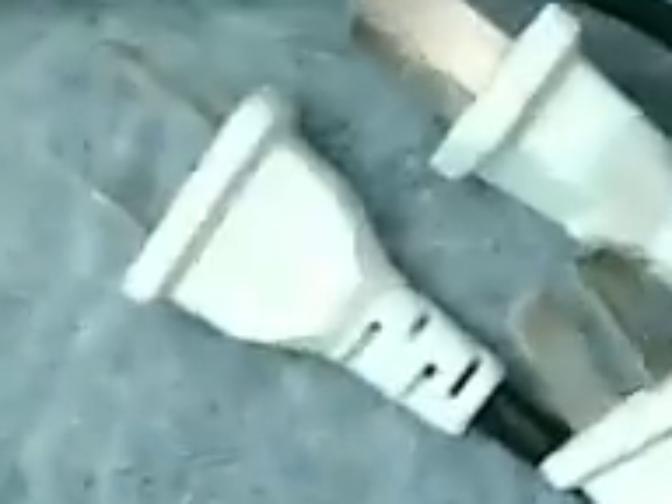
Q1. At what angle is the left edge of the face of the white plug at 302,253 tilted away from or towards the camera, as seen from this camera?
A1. 3° away from the camera.

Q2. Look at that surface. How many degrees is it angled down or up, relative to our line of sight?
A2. 10° down.

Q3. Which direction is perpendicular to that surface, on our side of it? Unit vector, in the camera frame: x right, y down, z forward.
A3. x=-0.04, y=0.17, z=-0.98

